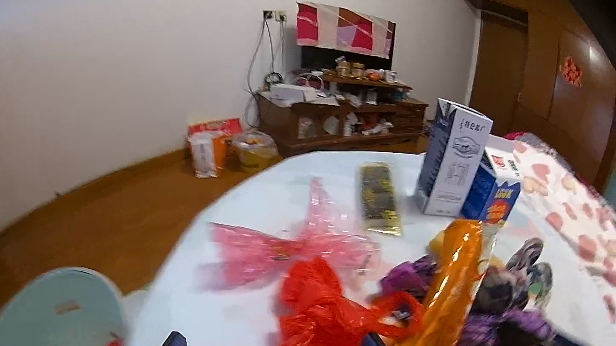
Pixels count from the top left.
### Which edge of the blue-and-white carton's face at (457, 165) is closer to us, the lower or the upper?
The upper edge

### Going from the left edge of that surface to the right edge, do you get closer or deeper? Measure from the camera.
Deeper

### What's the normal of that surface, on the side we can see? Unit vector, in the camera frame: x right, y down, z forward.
[0.10, 0.44, -0.89]

